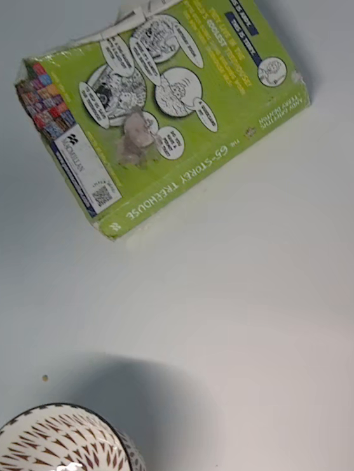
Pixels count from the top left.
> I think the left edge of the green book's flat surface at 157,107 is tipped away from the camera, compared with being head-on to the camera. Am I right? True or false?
true
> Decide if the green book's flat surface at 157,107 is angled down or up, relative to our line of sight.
up
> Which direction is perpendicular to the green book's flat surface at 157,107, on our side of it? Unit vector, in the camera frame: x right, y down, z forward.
[-0.37, -0.34, -0.87]
